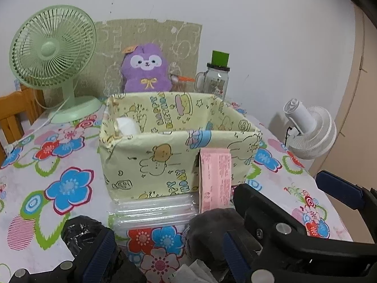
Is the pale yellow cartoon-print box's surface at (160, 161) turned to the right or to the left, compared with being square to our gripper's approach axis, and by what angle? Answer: right by 17°
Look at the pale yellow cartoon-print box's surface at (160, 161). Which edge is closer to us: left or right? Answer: left
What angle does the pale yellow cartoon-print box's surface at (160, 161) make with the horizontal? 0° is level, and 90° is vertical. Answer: 88°
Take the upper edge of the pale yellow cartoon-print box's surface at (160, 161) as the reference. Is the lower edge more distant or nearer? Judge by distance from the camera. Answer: more distant
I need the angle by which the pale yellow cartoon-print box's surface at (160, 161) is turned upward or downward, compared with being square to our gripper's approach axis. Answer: down by 34°
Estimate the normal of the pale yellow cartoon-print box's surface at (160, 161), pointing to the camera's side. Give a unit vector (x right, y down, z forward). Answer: x=0.34, y=0.56, z=-0.76
